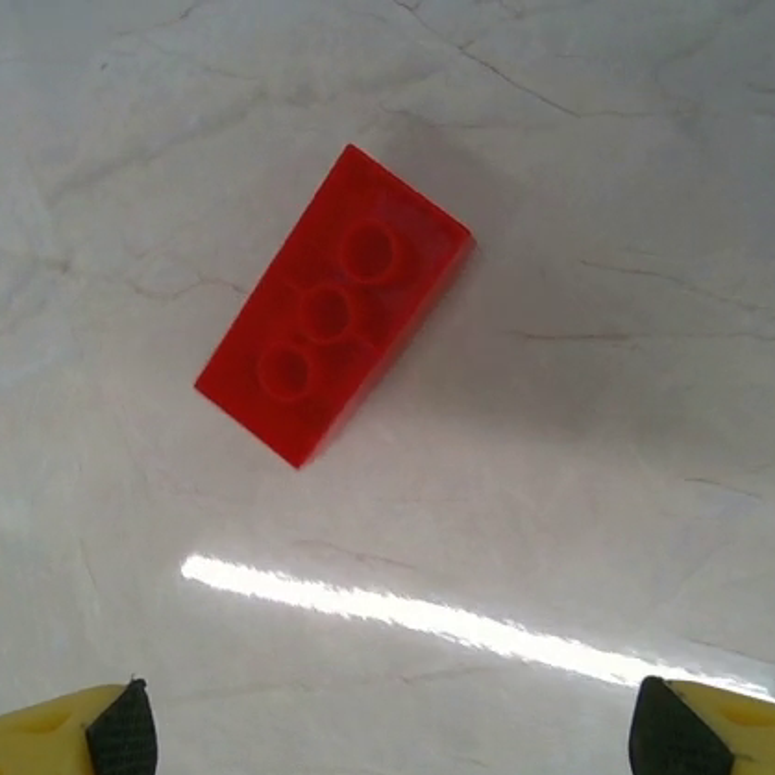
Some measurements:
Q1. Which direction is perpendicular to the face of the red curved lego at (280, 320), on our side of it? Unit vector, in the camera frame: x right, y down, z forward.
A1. [-0.20, 0.08, -0.98]

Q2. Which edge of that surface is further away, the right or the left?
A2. left

